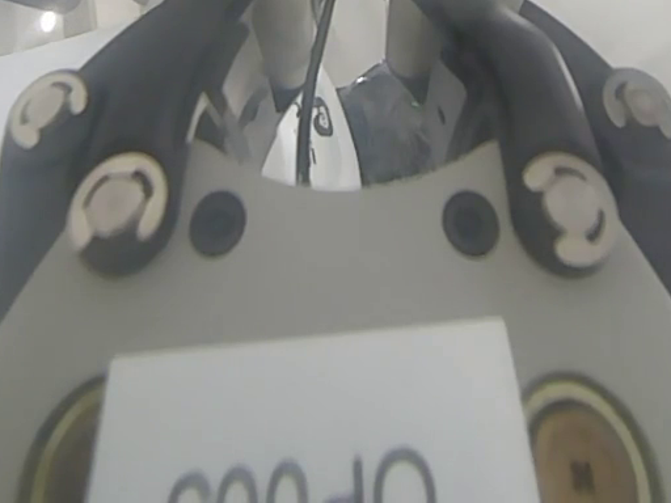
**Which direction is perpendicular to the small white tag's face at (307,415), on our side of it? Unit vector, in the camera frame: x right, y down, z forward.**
(0.01, -0.29, -0.96)

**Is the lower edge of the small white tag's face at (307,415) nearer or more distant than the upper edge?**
nearer

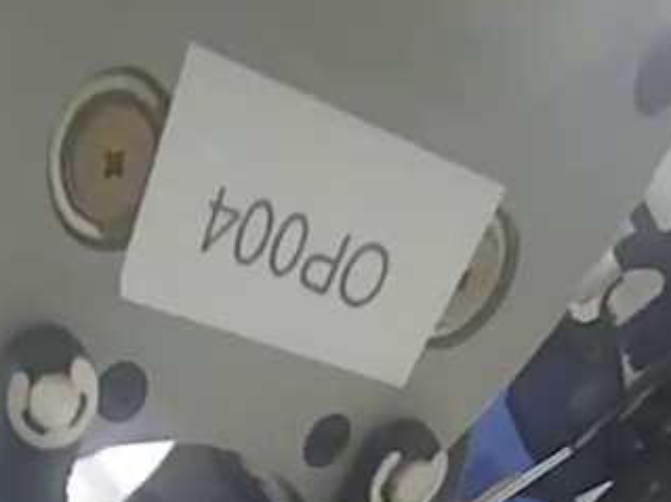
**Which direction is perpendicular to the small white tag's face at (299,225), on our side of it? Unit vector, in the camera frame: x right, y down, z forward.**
(0.43, 0.30, -0.85)

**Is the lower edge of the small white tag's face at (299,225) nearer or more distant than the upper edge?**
more distant

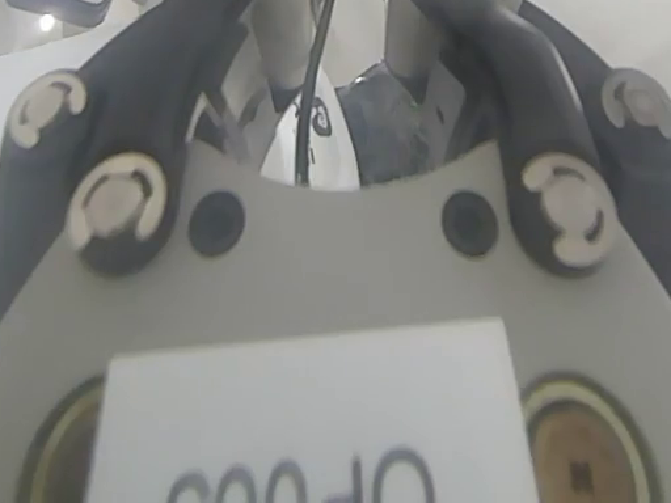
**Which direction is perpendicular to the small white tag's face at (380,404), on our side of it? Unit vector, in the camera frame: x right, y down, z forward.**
(-0.01, -0.18, -0.98)

